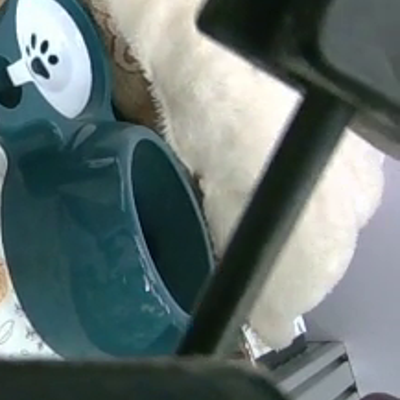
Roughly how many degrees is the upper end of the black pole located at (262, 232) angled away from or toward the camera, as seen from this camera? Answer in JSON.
{"direction": "toward", "degrees": 5}
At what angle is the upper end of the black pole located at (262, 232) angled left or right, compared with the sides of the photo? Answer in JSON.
{"direction": "right", "degrees": 27}
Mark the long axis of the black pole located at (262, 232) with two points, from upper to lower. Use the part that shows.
(333, 95) and (195, 363)
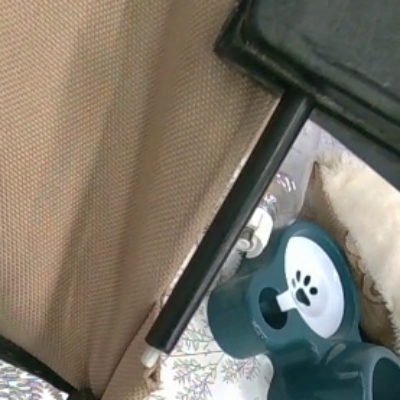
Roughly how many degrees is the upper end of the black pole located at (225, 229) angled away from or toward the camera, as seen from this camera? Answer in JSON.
{"direction": "none", "degrees": 0}
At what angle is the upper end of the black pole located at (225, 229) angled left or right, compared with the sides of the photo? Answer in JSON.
{"direction": "right", "degrees": 30}
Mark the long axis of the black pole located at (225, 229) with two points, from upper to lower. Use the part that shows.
(303, 94) and (155, 349)
